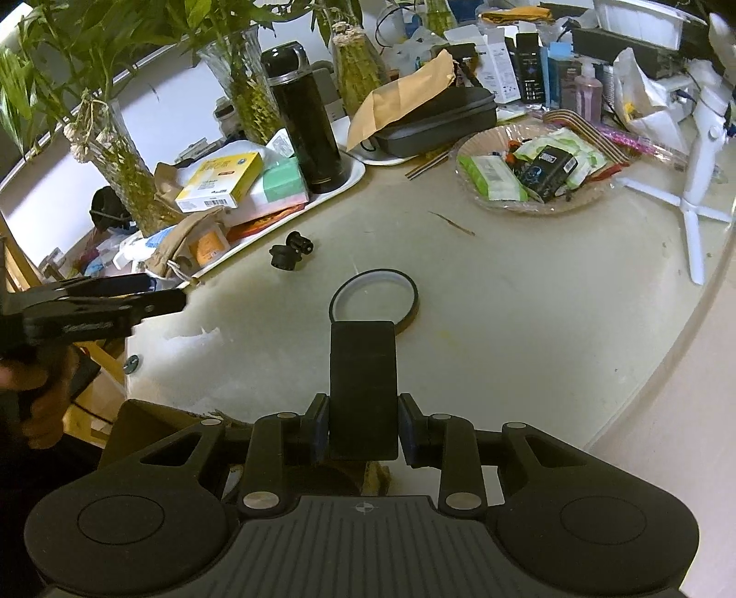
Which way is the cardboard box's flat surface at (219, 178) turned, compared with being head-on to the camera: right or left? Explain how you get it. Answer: Normal (right, down, forward): (-0.15, -0.54, -0.83)
Result: Left.
